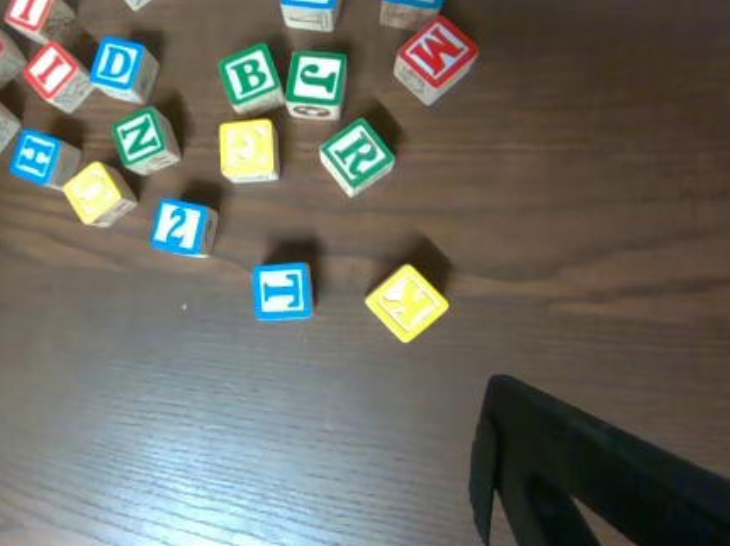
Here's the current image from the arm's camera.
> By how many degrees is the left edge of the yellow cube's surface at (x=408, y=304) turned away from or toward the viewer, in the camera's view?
5 degrees toward
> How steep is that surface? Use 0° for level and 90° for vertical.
1 degree
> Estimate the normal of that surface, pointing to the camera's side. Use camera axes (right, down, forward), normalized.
(0.02, -0.01, -1.00)
